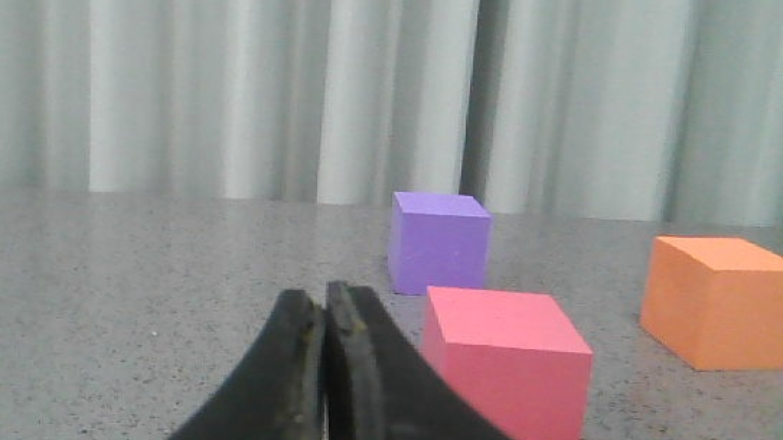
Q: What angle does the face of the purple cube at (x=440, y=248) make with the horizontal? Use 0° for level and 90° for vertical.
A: 90°
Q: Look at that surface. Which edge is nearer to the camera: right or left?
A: the left edge
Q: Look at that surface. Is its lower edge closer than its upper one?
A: no
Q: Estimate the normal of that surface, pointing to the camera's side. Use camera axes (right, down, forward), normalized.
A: (0.11, 0.29, -0.95)
